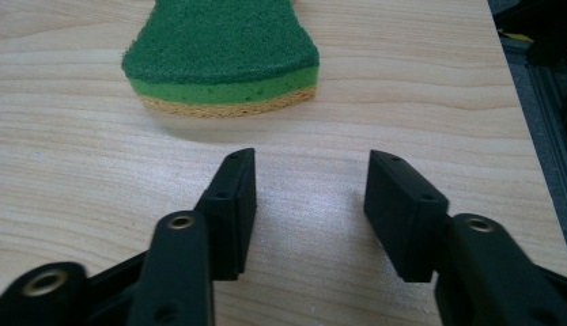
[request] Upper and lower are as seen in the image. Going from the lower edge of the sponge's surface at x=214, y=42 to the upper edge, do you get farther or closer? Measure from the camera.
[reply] Farther
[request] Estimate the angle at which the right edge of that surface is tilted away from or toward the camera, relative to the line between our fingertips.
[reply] 1 deg away
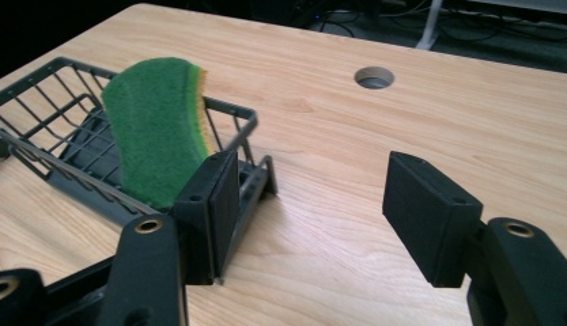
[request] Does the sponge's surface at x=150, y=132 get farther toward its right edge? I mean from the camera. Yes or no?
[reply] No
